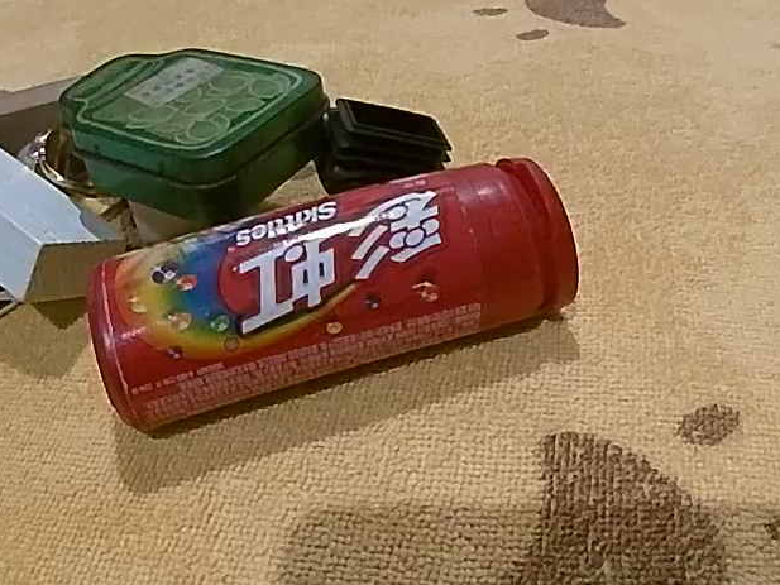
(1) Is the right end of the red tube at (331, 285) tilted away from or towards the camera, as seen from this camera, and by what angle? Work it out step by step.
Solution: Ends: right (569, 220); left (97, 364)
Axis, left to right (right, down, forward): x=0.94, y=-0.28, z=0.19
Result: 8 degrees away.
